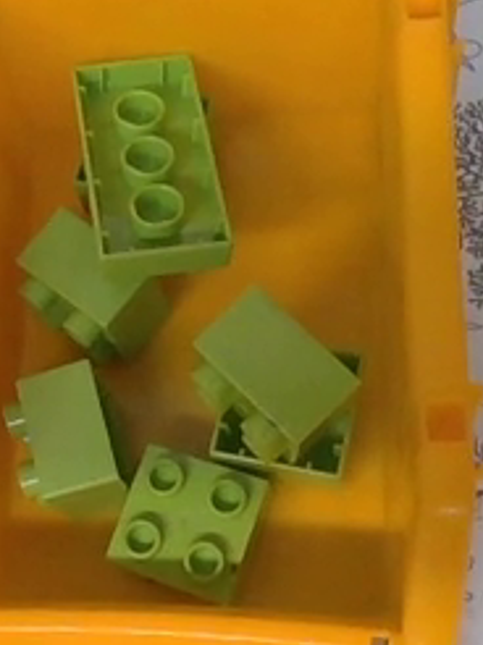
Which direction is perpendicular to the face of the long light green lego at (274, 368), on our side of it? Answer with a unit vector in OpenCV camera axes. [0.00, -0.30, -0.95]
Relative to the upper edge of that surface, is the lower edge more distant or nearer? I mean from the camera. Nearer.
